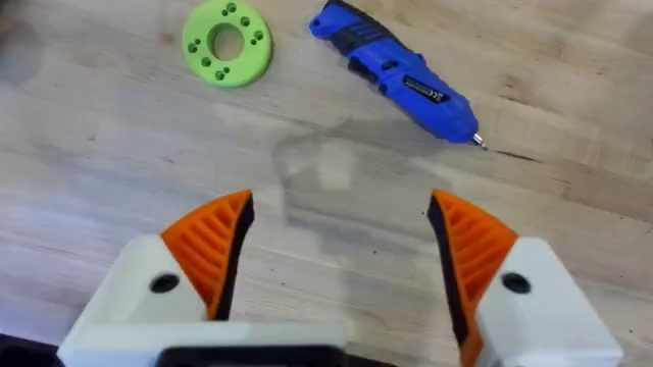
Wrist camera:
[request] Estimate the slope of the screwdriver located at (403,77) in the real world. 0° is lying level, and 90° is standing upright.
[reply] 2°
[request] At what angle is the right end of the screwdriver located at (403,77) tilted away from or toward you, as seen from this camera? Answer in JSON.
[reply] {"direction": "away", "degrees": 4}
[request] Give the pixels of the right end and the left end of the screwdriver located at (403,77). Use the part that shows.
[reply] (486,148) and (320,6)
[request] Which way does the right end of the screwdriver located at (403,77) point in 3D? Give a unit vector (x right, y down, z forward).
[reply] x=0.77, y=0.63, z=0.08
